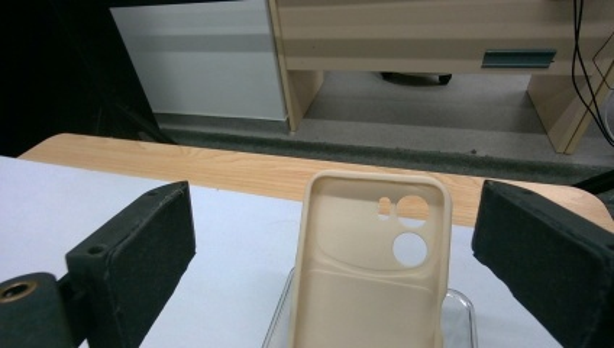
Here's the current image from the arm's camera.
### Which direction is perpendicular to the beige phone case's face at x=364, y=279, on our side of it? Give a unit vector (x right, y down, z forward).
(-0.20, -0.22, -0.95)

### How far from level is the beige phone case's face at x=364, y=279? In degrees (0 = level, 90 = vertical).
38 degrees

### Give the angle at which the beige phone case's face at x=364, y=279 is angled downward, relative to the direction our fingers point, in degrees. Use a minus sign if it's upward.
-31

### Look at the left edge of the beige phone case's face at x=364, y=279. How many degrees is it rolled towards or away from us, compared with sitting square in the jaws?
12 degrees away

